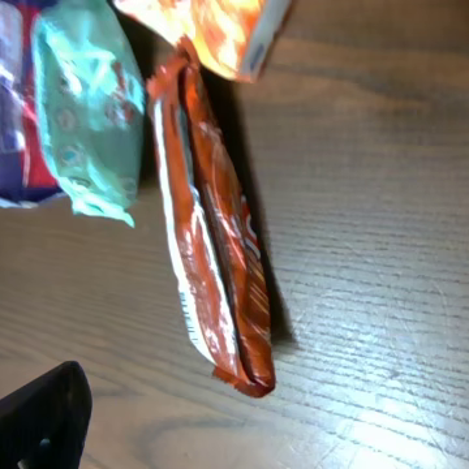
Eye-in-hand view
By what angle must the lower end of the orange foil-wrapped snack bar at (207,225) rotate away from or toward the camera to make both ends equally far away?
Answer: turn it toward the camera by 4 degrees
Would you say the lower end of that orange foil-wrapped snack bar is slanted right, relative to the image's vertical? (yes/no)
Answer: yes
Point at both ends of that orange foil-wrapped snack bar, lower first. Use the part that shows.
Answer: (247,400) and (166,43)
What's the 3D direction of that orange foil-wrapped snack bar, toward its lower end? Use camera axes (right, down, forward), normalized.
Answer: (0.21, 0.97, 0.10)
